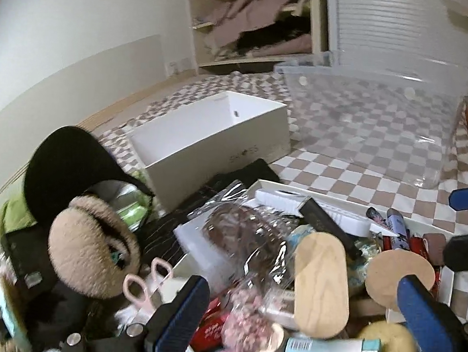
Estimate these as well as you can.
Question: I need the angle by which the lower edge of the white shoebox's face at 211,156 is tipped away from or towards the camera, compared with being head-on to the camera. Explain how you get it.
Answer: Normal (right, down, forward): x=0.52, y=0.35, z=-0.78
Result: 19° away

